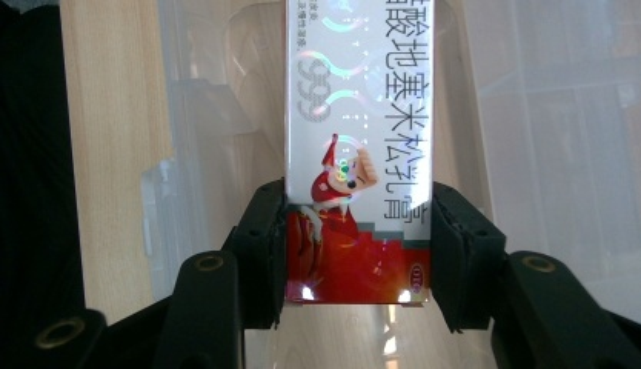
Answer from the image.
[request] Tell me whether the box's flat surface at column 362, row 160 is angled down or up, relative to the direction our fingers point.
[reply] Up
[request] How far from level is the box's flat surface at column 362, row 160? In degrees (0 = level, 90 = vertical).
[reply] 7 degrees
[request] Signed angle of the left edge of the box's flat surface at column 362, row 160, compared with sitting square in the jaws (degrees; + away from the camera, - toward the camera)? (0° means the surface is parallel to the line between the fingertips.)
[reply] 2
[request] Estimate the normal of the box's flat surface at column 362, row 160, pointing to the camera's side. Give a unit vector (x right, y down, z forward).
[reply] [-0.04, 0.02, -1.00]
